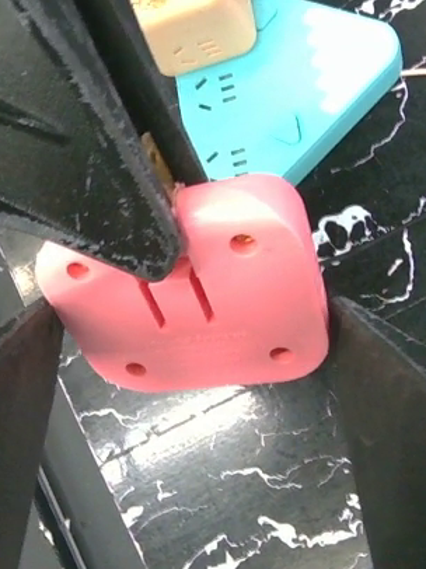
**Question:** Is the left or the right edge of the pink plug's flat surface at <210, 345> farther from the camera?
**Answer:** The left edge

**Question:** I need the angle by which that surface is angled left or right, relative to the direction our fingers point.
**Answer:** 8 degrees left

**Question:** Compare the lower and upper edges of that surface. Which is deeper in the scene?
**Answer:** The lower edge

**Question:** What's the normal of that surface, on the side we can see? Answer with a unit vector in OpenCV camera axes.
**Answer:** (-0.11, 0.68, -0.72)

